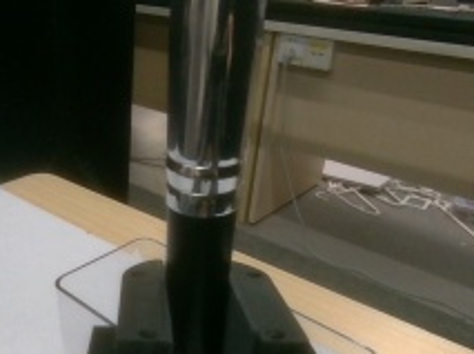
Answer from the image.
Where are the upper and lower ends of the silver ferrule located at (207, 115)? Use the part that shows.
(214, 0) and (201, 217)

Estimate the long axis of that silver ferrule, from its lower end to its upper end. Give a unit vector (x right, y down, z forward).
[0.08, -0.93, -0.37]

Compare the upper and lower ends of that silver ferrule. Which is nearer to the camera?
the upper end

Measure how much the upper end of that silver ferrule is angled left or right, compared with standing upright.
4° left

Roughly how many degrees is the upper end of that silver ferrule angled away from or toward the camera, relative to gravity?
0°

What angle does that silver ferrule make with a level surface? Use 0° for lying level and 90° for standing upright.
86°

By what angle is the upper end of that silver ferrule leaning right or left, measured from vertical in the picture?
3° right

